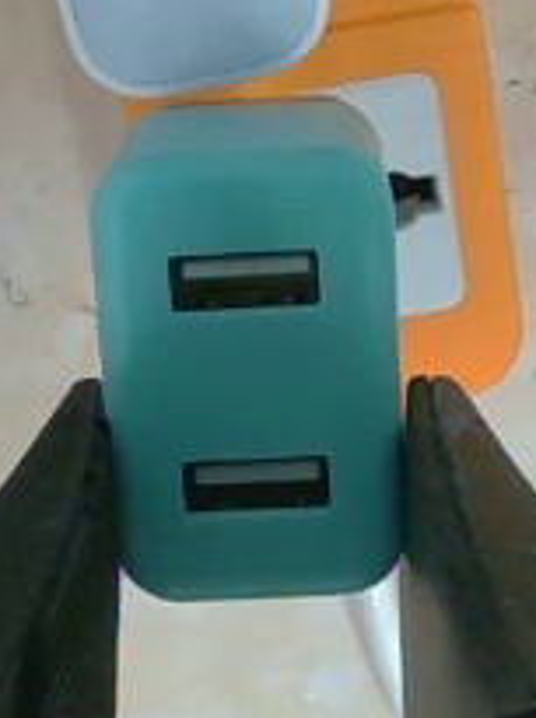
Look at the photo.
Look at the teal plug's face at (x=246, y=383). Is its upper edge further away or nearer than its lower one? nearer
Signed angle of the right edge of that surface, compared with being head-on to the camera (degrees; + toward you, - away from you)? 0
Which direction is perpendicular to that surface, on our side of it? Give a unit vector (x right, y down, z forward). x=0.02, y=0.27, z=-0.96
